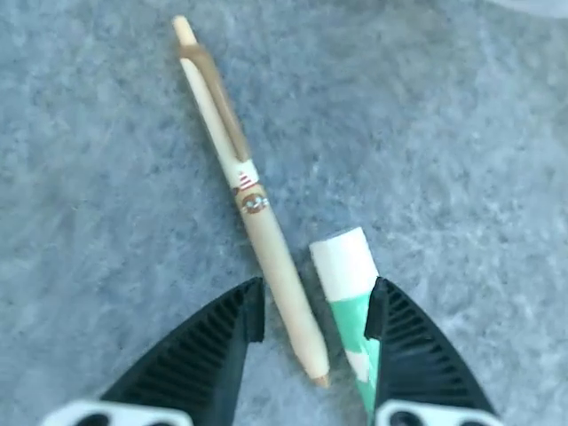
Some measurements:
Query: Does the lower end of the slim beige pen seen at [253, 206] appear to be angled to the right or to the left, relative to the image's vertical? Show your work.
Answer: Ends: lower [324, 387]; upper [178, 16]
Result: Right.
